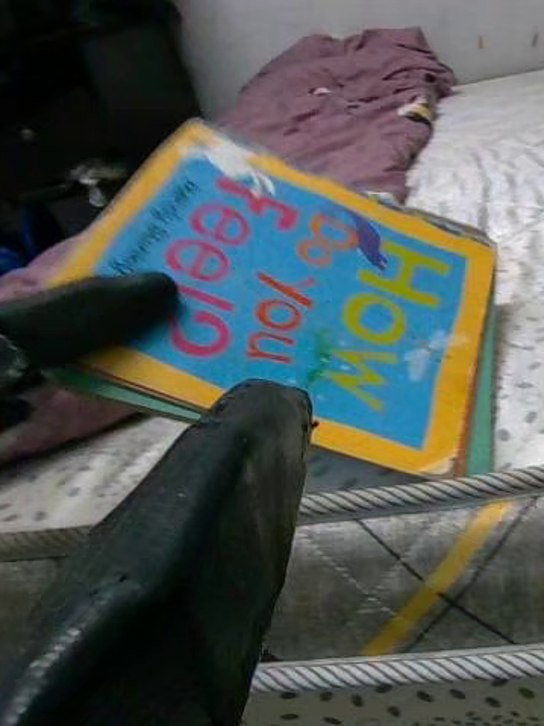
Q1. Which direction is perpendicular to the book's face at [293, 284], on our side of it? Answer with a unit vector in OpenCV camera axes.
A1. [0.15, -0.49, -0.86]

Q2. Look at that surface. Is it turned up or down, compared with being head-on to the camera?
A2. up

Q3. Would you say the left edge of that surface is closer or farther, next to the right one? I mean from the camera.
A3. closer

